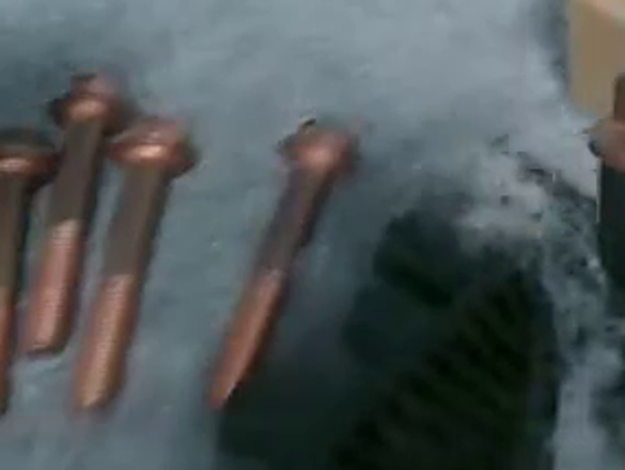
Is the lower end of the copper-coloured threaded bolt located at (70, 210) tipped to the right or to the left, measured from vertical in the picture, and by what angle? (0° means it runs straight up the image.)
11° left

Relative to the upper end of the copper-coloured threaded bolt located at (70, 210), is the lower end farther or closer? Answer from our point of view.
closer

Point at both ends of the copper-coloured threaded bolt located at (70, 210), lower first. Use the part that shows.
(44, 353) and (97, 75)

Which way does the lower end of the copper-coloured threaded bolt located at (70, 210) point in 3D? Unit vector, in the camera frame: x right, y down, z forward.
(-0.01, 0.89, -0.45)

